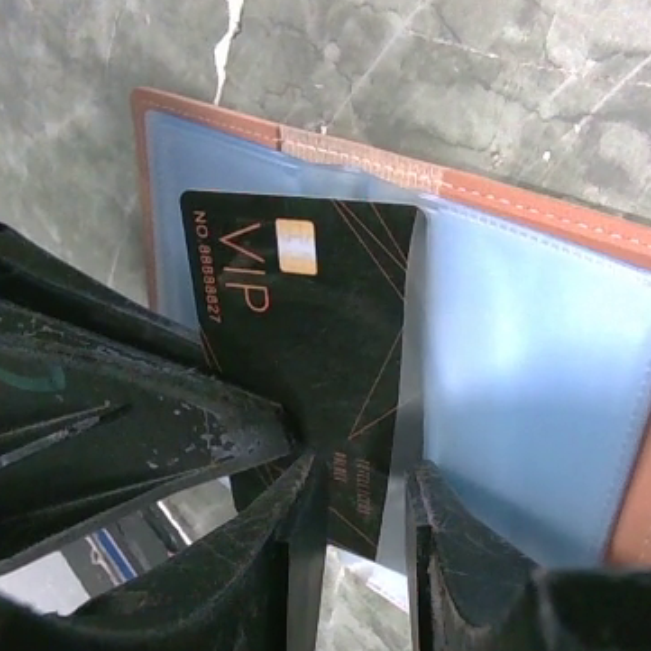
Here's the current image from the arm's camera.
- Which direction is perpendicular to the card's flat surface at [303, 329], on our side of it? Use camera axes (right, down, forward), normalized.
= x=-0.42, y=0.37, z=-0.83
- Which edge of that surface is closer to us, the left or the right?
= The right edge.
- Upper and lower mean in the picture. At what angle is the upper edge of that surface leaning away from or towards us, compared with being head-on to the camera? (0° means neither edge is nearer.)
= Towards us by 25 degrees.
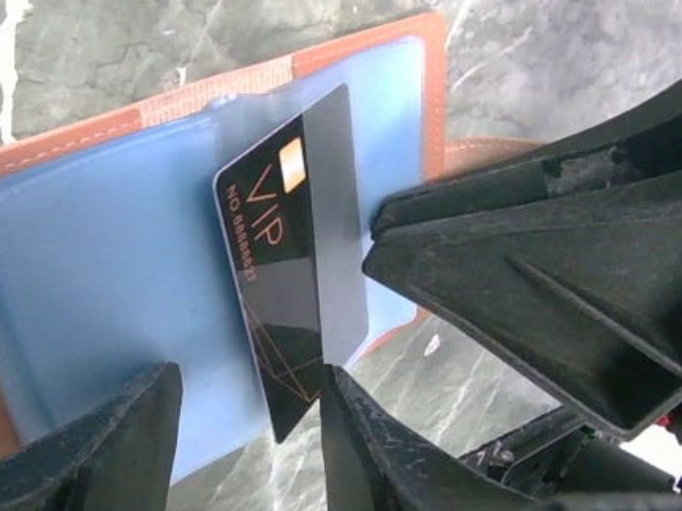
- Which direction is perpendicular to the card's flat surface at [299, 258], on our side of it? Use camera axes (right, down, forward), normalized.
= x=0.84, y=0.24, z=-0.49
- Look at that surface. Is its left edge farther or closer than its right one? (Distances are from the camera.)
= Closer.
